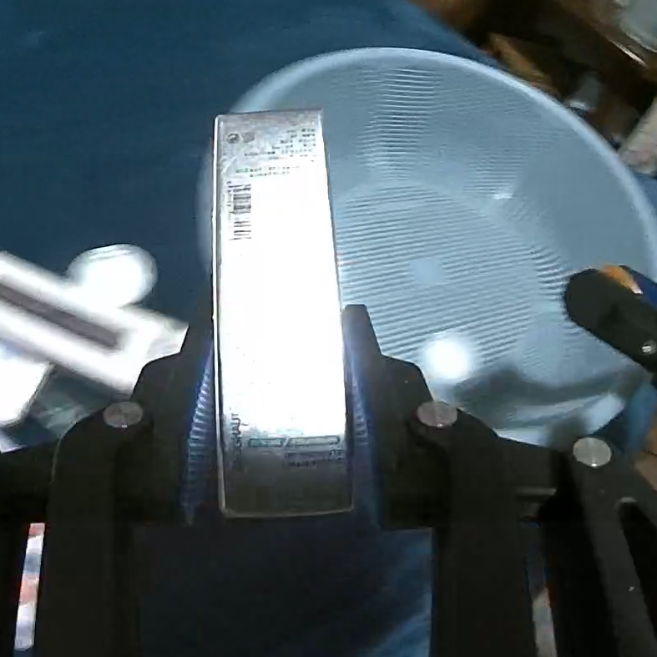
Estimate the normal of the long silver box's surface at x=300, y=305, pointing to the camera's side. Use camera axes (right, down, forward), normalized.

[0.07, -0.24, -0.97]

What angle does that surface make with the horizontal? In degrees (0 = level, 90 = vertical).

12 degrees

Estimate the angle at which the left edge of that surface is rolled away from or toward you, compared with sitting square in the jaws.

away from me by 1 degree

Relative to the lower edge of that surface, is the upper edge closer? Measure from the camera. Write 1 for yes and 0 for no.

0

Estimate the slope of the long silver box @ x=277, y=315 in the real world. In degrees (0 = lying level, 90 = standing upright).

10 degrees

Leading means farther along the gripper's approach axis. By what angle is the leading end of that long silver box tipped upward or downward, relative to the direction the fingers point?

upward by 45 degrees

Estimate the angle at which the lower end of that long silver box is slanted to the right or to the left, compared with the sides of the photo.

to the right by 3 degrees

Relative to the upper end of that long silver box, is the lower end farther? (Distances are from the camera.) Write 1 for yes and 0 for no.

0

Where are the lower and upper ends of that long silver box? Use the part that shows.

x=288, y=517 and x=268, y=112

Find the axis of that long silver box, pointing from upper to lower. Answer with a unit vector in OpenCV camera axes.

[0.08, 0.97, -0.24]

